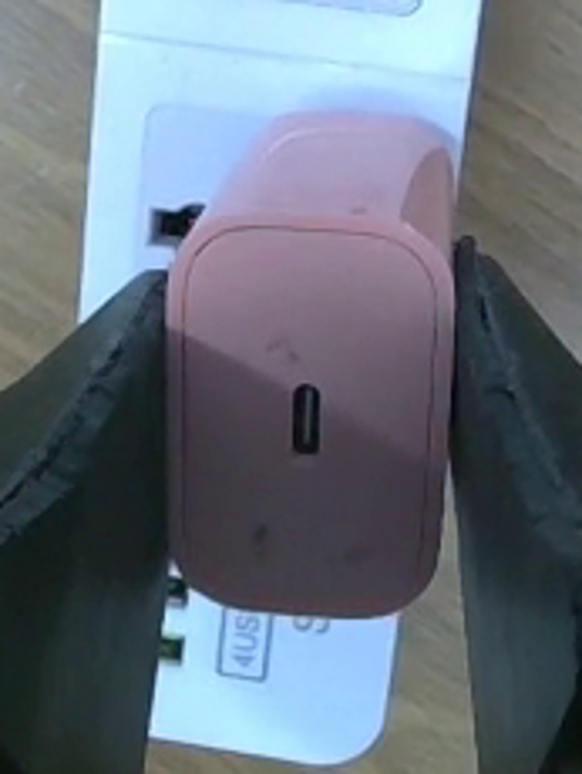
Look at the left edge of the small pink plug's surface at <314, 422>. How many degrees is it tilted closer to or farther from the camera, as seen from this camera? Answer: 7 degrees farther from the camera
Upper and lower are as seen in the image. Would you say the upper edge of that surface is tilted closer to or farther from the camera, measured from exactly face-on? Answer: Closer to the camera
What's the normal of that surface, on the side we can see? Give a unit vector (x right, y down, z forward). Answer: [-0.12, 0.41, -0.91]
